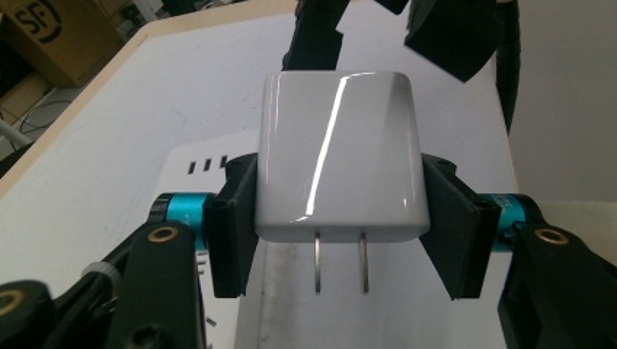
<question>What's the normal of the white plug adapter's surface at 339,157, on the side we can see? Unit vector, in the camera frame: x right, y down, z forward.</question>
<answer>[-0.06, -0.43, -0.90]</answer>
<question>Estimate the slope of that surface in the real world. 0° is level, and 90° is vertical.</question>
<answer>18°.</answer>
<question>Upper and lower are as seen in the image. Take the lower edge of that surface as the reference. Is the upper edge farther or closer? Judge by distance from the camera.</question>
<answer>Farther.</answer>
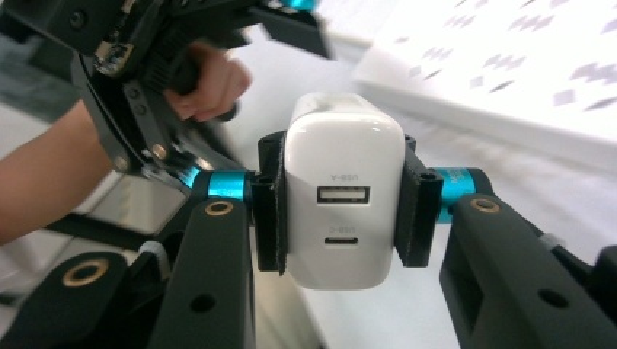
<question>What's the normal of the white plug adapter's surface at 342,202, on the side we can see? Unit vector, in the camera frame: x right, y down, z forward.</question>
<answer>[-0.05, 0.29, -0.96]</answer>
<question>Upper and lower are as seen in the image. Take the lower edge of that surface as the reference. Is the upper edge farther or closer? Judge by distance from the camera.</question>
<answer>Closer.</answer>
